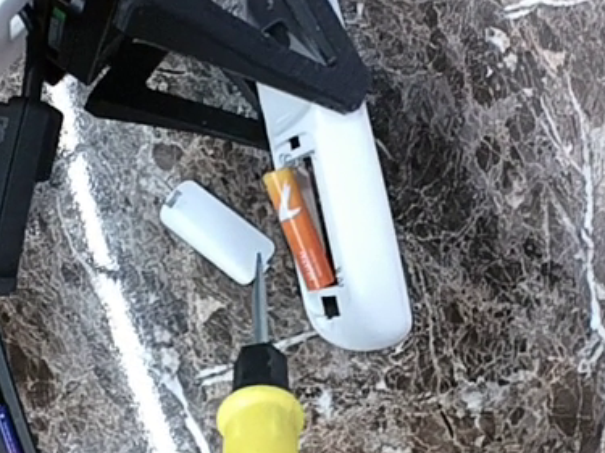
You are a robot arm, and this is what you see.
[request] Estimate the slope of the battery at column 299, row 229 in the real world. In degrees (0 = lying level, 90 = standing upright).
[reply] 2 degrees
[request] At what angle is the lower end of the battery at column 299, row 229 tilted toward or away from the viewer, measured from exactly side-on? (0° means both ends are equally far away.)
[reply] Toward by 3 degrees
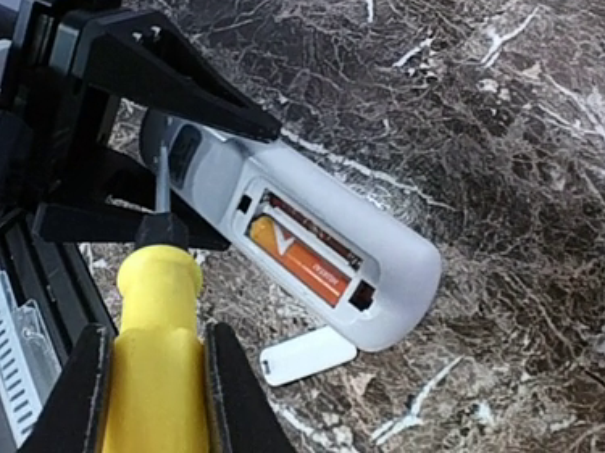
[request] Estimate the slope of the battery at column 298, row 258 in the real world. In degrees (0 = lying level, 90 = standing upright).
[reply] 8 degrees
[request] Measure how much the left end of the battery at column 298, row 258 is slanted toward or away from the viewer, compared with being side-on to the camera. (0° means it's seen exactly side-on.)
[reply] Away by 19 degrees
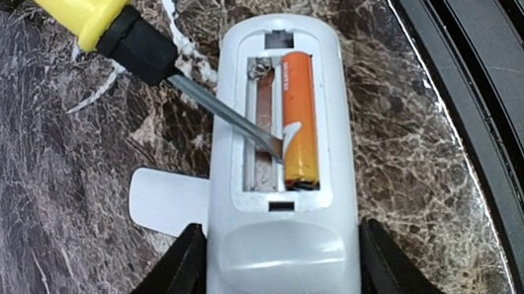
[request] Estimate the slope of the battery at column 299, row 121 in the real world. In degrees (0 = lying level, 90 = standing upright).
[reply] 15 degrees
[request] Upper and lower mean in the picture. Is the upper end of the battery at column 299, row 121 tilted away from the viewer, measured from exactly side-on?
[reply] Yes
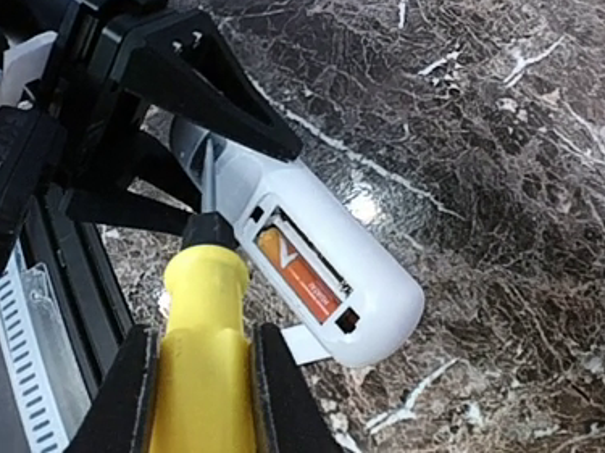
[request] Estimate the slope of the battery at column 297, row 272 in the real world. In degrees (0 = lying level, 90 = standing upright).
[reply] 9 degrees
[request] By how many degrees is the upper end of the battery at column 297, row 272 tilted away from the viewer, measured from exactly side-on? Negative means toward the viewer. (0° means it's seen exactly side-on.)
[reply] 15
